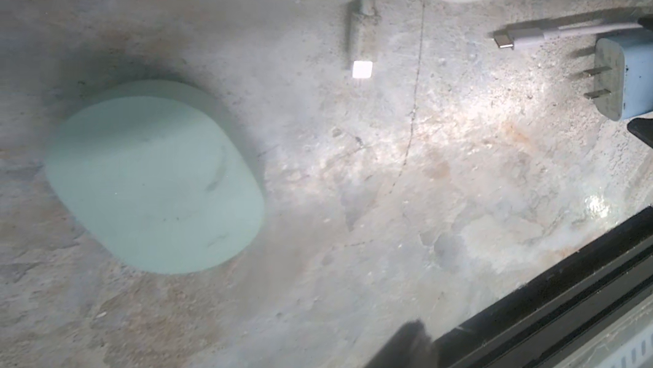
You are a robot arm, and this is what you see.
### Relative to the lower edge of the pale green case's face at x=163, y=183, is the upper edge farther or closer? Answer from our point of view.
Closer.

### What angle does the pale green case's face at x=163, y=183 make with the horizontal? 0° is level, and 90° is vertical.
8 degrees.

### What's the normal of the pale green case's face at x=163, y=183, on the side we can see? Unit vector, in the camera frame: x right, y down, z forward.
x=-0.04, y=0.39, z=-0.92

